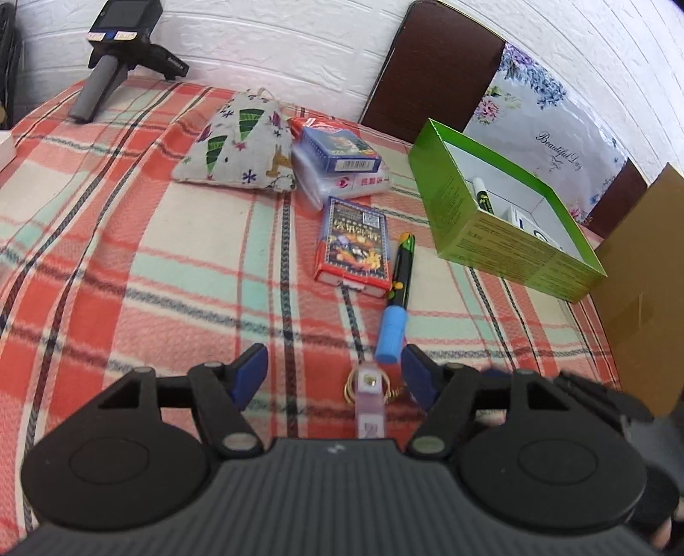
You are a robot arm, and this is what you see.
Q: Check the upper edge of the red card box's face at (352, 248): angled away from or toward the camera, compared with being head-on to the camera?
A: away from the camera
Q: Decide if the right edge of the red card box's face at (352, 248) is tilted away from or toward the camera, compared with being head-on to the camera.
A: away from the camera
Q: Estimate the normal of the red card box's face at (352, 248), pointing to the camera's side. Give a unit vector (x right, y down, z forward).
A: (0.36, -0.59, -0.72)
